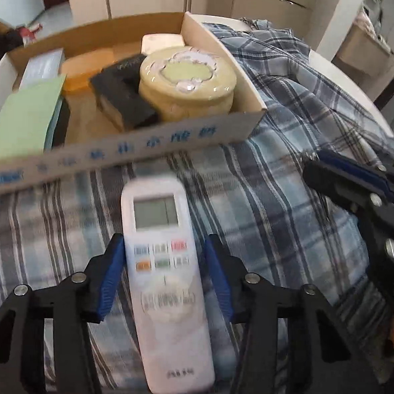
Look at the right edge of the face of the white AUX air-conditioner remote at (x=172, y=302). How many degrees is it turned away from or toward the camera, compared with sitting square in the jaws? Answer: away from the camera by 2°
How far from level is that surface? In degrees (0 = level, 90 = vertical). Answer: 2°
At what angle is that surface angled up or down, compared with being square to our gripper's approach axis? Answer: up by 36°
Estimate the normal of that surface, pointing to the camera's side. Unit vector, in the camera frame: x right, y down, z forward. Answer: x=0.19, y=-0.30, z=-0.93
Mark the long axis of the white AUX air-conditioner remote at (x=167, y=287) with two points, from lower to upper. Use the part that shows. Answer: (x=188, y=392) and (x=149, y=177)
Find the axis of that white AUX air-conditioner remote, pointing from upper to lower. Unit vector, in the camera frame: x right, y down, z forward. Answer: x=0.22, y=0.93, z=-0.29
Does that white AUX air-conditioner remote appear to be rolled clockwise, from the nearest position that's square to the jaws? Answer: nope
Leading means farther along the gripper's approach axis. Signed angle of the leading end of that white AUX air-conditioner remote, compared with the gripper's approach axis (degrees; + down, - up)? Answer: -53
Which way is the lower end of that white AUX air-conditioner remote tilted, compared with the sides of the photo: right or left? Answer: right
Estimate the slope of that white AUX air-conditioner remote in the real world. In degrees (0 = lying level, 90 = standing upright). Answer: 1°
